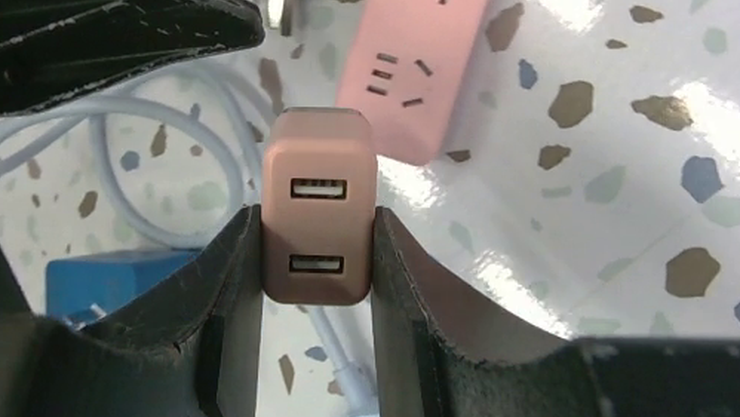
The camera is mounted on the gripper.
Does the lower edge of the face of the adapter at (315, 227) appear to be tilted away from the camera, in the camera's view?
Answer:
Yes
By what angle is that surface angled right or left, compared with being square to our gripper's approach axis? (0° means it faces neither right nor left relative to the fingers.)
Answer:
Right by 1 deg
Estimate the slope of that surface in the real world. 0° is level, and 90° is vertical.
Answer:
34 deg
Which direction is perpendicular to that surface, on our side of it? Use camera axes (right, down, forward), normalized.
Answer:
x=0.09, y=0.29, z=-0.95
